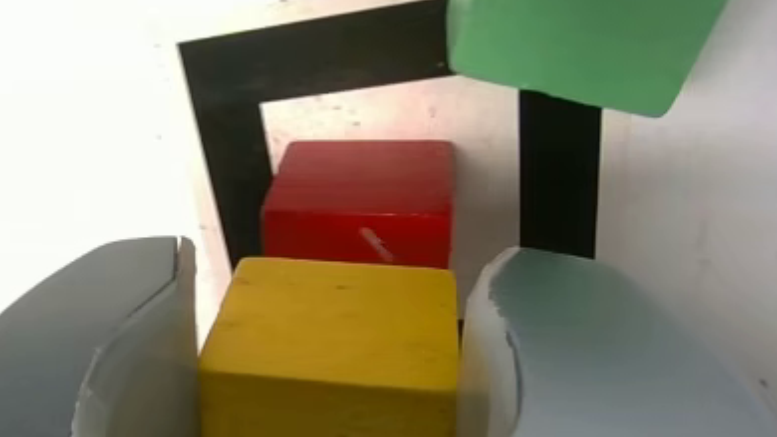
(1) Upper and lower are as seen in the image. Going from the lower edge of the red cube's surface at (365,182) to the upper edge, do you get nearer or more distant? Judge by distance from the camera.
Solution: More distant.
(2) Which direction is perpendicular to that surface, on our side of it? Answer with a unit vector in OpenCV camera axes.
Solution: [0.03, -0.88, -0.47]
